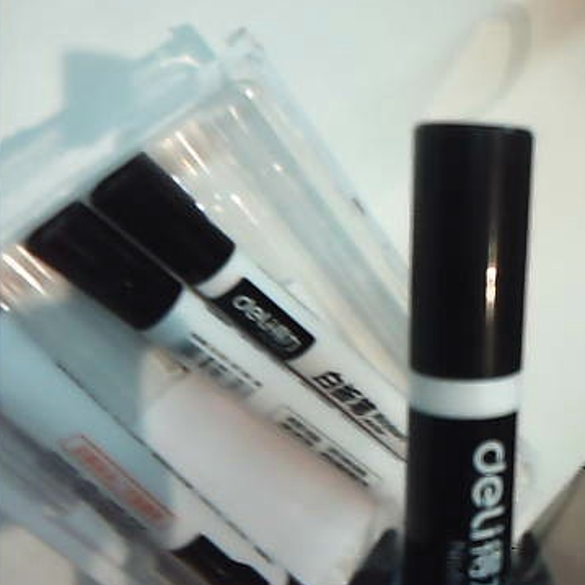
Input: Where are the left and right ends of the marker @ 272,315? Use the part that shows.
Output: 108,175 and 419,440
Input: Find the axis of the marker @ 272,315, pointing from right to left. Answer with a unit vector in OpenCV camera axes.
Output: [-0.65, -0.61, -0.45]
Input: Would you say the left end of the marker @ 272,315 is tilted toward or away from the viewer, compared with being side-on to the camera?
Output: Toward the viewer
